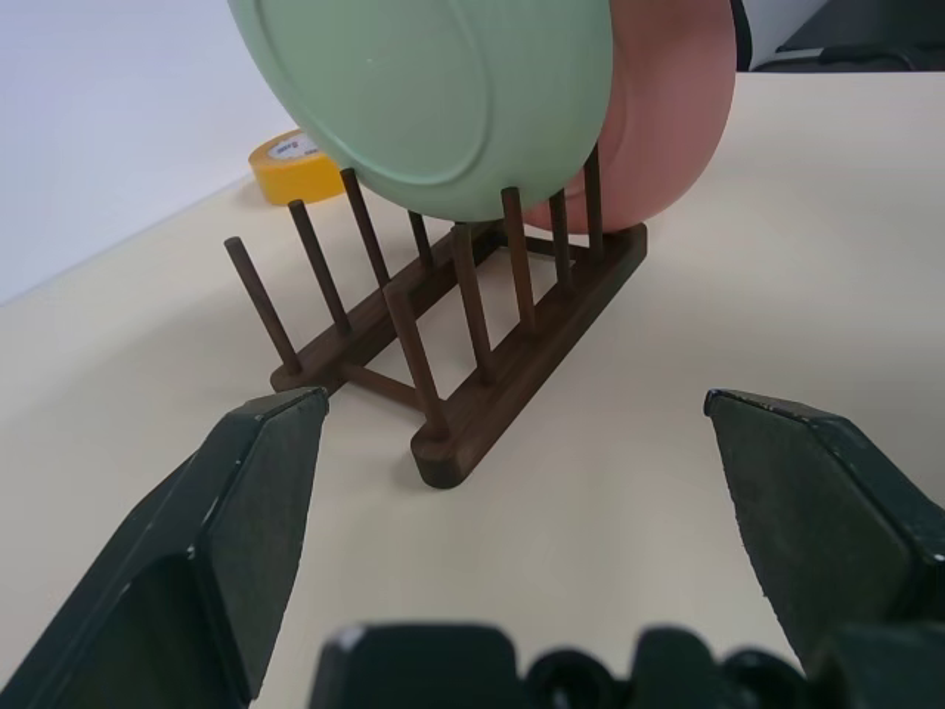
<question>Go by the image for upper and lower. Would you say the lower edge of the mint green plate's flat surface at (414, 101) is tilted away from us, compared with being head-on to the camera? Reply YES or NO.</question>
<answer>YES</answer>
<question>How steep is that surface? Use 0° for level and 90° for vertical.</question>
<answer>87°</answer>
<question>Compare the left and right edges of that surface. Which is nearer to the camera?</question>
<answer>the right edge</answer>
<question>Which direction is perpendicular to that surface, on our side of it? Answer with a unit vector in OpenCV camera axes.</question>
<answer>x=-0.60, y=0.62, z=-0.51</answer>
